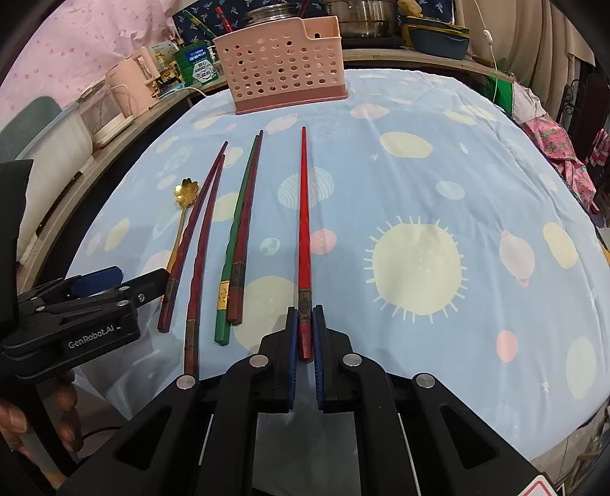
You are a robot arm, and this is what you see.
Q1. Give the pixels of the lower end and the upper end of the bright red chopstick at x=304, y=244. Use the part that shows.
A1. x=305, y=361 and x=303, y=126

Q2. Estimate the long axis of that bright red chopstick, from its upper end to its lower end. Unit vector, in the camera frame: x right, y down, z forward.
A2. [0.01, 0.81, -0.58]

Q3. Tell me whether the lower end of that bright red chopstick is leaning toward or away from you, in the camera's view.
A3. toward

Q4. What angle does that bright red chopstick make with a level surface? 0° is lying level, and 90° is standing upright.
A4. 0°

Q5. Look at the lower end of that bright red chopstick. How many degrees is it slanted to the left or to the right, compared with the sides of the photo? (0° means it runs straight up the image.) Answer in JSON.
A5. {"direction": "none", "degrees": 0}

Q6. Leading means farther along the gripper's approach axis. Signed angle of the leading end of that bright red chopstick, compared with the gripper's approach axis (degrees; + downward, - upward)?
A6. -42

